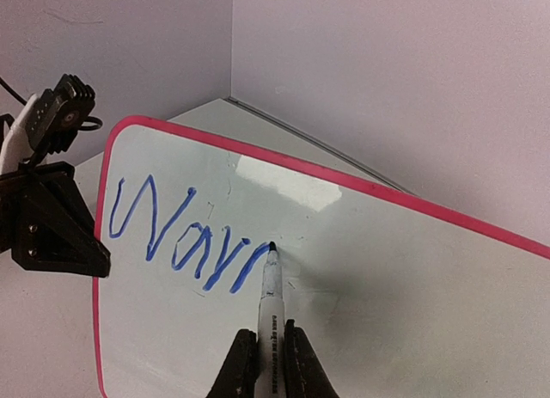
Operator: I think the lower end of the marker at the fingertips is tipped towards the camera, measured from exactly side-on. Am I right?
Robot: yes
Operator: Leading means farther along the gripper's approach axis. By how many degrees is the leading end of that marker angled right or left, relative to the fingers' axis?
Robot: 1° right
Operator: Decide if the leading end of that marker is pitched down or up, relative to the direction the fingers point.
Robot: down
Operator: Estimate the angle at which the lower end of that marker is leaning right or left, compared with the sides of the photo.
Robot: 0°
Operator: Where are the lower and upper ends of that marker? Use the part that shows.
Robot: (x=270, y=397) and (x=271, y=241)
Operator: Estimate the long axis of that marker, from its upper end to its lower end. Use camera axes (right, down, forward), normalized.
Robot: x=0.01, y=0.33, z=-0.94
